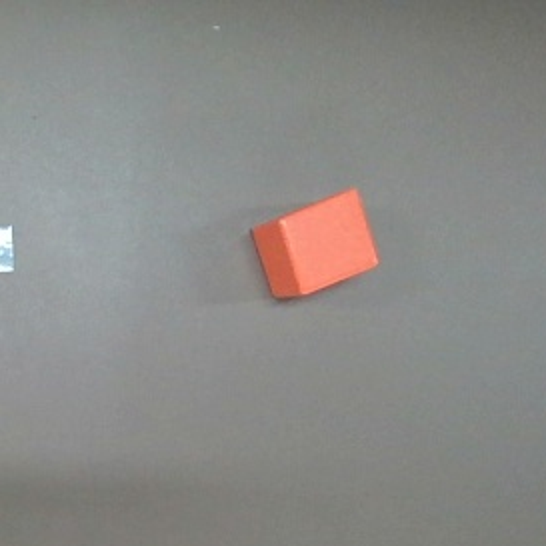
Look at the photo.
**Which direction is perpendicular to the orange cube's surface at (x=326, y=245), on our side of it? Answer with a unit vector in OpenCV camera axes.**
[0.32, -0.09, -0.94]

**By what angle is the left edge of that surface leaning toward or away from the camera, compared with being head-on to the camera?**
22 degrees toward

